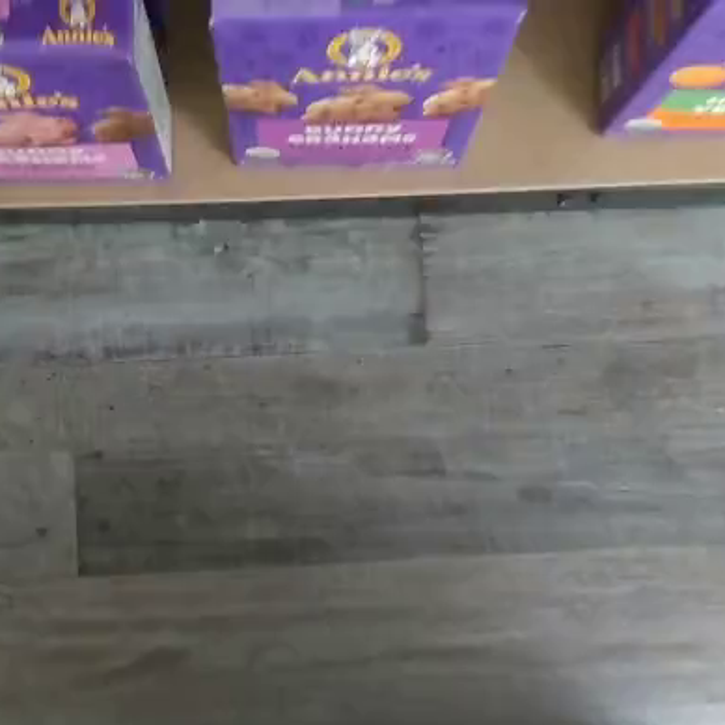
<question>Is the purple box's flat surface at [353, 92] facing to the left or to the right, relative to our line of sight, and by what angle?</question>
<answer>to the right by 2 degrees</answer>
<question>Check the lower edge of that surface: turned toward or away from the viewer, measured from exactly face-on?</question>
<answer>away from the viewer</answer>
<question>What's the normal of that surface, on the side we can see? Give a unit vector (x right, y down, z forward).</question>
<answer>x=0.01, y=0.99, z=-0.16</answer>
